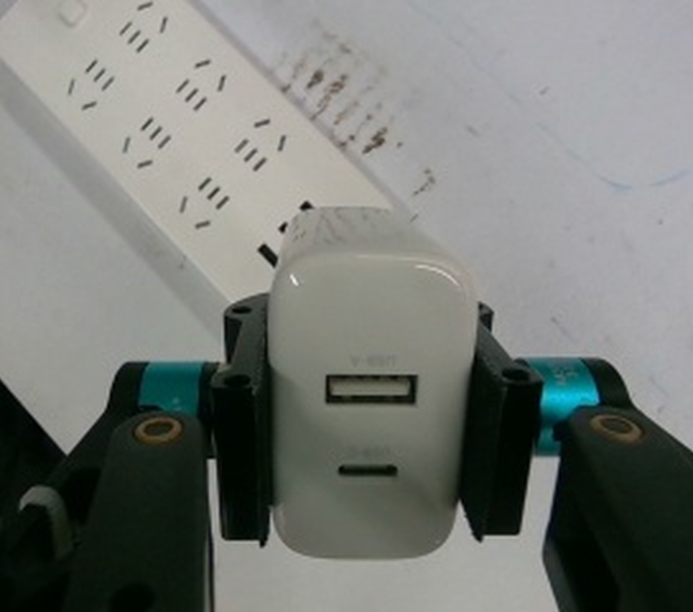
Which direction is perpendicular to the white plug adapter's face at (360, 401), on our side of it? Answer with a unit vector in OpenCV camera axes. x=0.09, y=0.27, z=-0.96
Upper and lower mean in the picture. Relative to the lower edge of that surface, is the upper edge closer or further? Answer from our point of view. closer
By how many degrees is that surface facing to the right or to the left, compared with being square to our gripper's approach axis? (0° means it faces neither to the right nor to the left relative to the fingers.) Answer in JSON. {"direction": "none", "degrees": 0}
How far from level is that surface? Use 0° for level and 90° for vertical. 17°
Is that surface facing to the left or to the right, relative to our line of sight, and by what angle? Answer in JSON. {"direction": "right", "degrees": 7}
